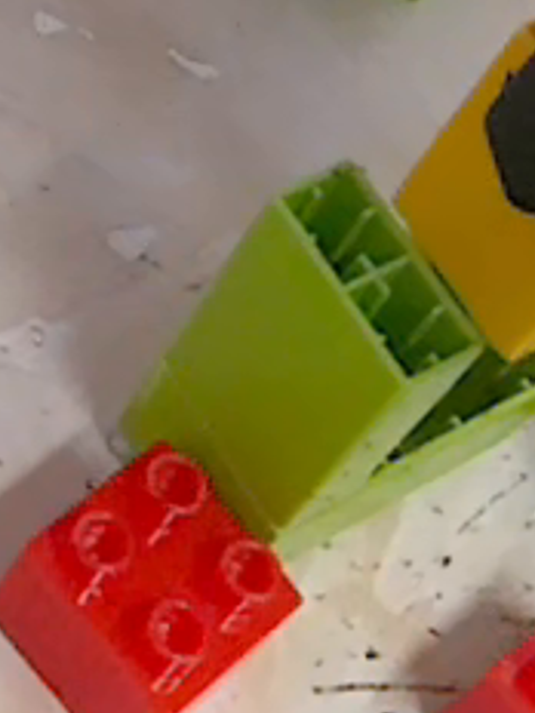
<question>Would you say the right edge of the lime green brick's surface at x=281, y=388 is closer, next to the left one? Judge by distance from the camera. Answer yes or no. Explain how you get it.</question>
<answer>Normal (right, down, forward): x=-0.59, y=0.28, z=-0.76
Result: Yes.</answer>
